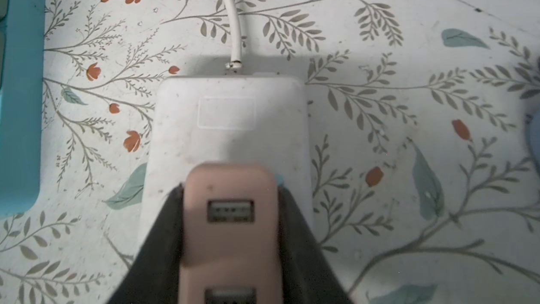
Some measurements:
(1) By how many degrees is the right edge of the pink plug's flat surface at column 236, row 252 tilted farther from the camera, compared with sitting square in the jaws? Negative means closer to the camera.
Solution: -3
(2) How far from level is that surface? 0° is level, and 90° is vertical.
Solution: 9 deg
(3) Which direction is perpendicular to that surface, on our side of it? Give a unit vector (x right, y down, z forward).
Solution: x=0.07, y=0.03, z=-1.00
